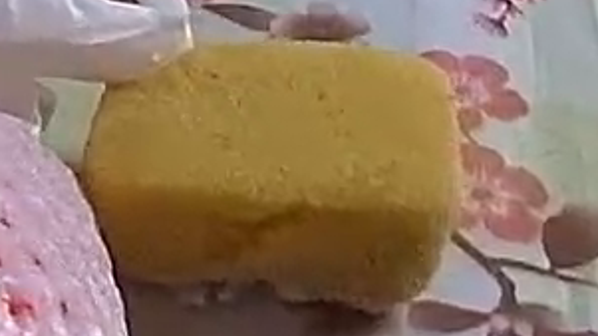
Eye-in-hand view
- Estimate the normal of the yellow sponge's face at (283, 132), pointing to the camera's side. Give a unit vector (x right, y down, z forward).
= [0.06, -0.73, -0.68]
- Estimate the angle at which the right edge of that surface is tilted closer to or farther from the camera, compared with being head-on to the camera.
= farther from the camera by 4°
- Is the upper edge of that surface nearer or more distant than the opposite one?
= more distant
